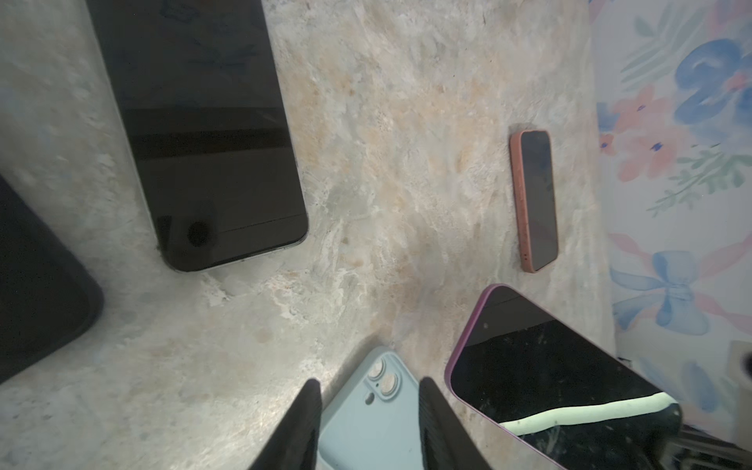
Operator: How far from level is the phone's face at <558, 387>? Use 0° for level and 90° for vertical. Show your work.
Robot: Normal (right, down, forward): (0.12, -0.11, -0.99)
Up: (0.57, -0.02, -0.82)
Result: 28 deg
